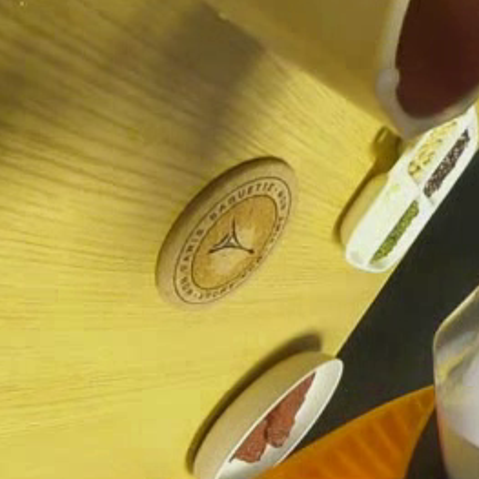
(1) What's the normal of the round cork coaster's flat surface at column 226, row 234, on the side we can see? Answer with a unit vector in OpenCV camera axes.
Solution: [0.74, 0.45, -0.50]
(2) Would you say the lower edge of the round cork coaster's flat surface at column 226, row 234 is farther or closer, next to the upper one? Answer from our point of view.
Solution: farther
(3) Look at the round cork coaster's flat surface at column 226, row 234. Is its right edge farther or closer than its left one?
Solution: farther
